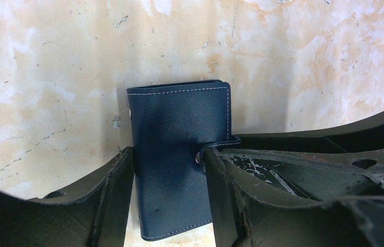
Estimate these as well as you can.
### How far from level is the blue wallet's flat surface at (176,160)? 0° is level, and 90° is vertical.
3°.

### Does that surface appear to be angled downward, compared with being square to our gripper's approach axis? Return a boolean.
False

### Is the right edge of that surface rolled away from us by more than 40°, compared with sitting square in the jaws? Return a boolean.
False

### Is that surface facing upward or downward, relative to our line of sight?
Down.

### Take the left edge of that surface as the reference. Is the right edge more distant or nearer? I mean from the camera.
More distant.

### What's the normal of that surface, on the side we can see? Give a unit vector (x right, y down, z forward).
[0.44, 0.17, -0.88]

